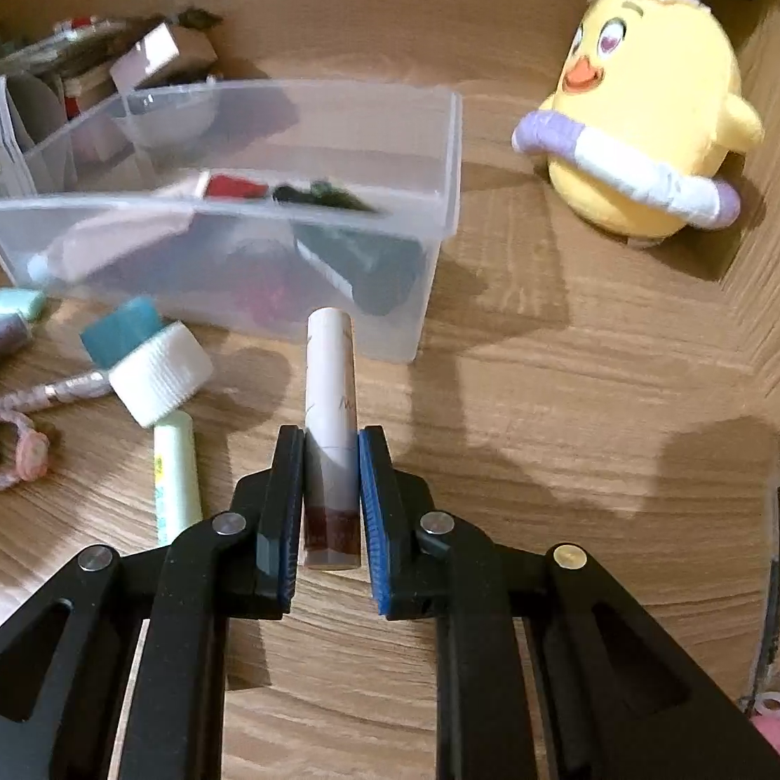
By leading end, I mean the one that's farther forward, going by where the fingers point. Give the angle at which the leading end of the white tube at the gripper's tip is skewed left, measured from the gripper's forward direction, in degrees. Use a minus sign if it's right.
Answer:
0
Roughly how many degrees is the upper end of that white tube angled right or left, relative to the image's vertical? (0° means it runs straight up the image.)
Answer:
left by 1°
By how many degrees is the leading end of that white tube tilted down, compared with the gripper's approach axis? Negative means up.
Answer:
-32
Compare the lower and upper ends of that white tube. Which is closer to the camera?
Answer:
the lower end
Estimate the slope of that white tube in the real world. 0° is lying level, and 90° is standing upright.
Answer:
2°
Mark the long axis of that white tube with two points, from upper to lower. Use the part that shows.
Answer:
<330, 308> and <334, 569>
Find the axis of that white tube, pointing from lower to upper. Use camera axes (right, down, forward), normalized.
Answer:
(-0.10, -0.81, 0.58)
